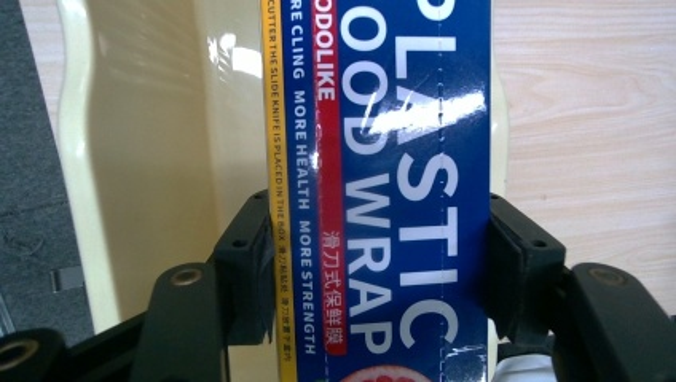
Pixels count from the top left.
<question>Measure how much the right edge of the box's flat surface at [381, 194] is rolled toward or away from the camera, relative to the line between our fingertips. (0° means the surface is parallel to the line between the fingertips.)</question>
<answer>Away from the camera by 4 degrees</answer>
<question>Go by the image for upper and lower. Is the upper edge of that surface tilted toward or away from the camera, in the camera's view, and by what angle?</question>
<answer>Toward the camera by 5 degrees</answer>
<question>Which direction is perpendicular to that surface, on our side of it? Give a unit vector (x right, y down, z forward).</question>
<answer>(0.07, 0.07, -1.00)</answer>
